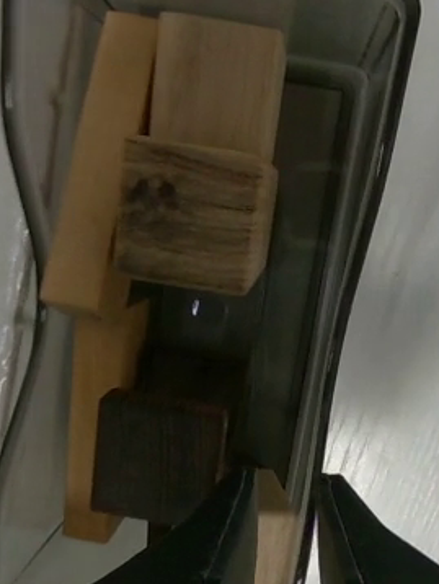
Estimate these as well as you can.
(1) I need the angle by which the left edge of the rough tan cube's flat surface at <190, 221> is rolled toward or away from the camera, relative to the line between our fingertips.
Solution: 1° away from the camera
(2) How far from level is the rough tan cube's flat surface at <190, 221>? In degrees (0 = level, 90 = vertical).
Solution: 1°
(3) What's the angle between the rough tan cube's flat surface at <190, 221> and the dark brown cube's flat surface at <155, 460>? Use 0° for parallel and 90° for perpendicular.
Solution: 4°
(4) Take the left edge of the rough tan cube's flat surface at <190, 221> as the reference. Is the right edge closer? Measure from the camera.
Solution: yes
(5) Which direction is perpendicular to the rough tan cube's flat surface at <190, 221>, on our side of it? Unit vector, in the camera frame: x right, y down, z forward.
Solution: x=-0.12, y=0.14, z=-0.98
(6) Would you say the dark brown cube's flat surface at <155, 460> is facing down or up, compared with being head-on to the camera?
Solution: down
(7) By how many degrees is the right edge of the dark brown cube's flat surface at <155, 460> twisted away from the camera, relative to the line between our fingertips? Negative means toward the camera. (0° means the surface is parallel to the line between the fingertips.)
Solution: -3
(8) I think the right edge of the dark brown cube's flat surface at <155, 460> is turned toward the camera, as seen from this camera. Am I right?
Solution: yes
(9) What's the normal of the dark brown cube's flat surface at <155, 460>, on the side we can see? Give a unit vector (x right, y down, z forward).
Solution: x=-0.15, y=0.09, z=-0.98
